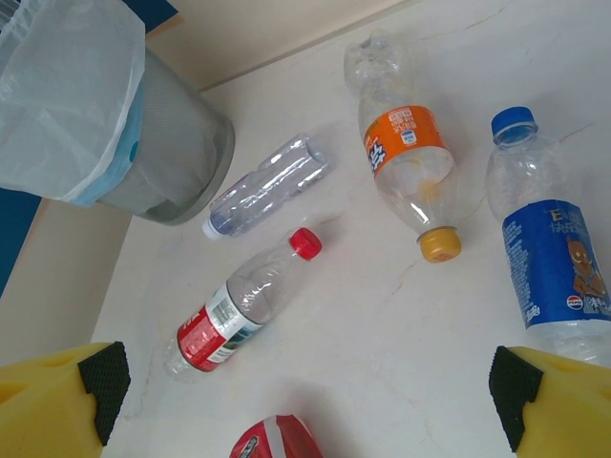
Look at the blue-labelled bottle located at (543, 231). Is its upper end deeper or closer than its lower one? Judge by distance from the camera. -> deeper
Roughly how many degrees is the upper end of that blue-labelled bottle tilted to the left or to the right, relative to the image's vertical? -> left by 16°
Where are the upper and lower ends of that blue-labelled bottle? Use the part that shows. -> (507, 109) and (583, 366)
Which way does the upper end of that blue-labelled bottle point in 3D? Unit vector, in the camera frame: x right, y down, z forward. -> [0.05, -0.87, 0.49]
